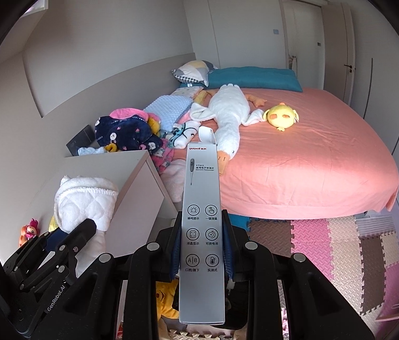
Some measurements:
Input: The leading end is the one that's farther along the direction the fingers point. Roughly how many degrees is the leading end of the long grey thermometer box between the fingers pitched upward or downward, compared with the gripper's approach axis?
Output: Up by 43°.
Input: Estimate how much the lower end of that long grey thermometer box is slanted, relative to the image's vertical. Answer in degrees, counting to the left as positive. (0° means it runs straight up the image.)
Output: 0
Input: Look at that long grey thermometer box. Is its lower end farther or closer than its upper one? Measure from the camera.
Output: Closer.
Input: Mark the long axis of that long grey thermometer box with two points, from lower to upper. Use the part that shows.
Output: (x=201, y=324) and (x=202, y=126)
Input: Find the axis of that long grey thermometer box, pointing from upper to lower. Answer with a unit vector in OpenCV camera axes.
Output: [-0.02, 0.83, -0.56]
